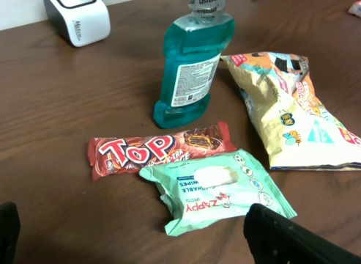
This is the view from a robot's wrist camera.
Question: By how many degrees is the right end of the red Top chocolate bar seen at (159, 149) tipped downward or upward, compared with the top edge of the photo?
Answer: 10° up.

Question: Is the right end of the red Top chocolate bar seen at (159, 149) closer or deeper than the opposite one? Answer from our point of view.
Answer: Deeper.

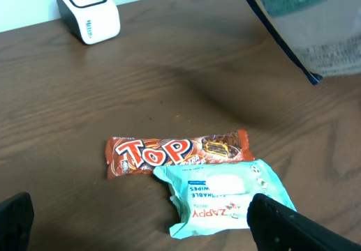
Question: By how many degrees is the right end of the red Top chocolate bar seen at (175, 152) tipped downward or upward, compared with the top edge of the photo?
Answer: 5° up.

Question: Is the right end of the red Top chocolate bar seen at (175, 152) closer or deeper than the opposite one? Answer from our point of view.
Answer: Deeper.

